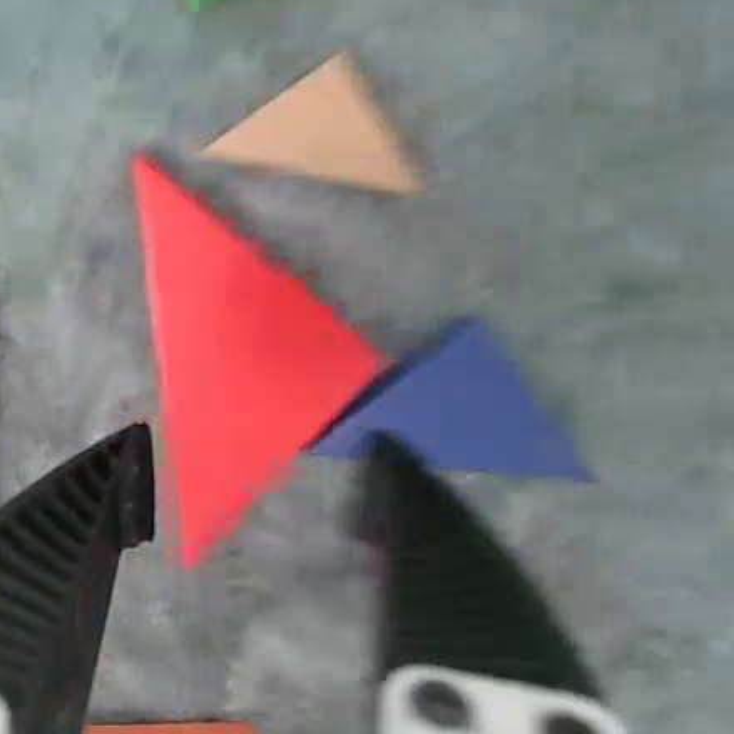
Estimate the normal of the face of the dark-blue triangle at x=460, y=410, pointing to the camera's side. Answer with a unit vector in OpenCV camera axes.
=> [0.26, 0.33, -0.91]
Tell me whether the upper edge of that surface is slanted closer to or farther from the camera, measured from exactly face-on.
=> closer
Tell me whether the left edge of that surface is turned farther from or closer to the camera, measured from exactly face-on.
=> closer
